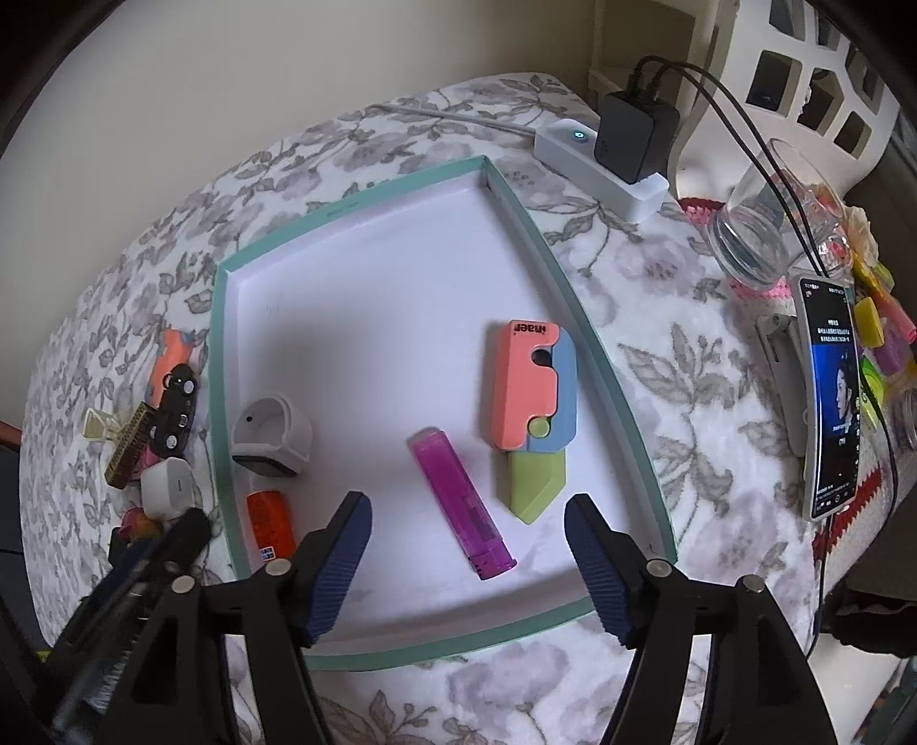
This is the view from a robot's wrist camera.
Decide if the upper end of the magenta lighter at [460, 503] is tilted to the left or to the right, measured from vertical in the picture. left
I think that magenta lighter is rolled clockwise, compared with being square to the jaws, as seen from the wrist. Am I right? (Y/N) N
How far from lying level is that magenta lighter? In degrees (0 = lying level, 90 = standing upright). 2°
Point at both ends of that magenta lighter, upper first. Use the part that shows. [423, 429] and [498, 575]
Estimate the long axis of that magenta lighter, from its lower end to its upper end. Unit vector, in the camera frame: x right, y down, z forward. [-0.45, -0.80, 0.40]
